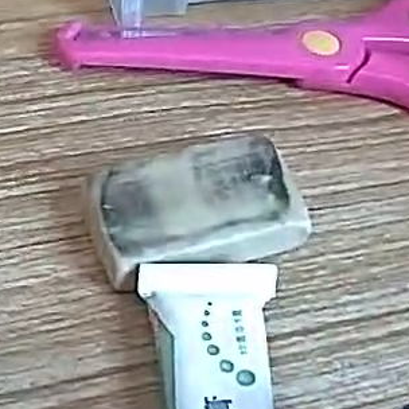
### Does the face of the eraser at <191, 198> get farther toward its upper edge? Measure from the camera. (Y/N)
Y

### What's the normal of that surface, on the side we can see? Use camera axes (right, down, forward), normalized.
x=0.12, y=-0.60, z=-0.79

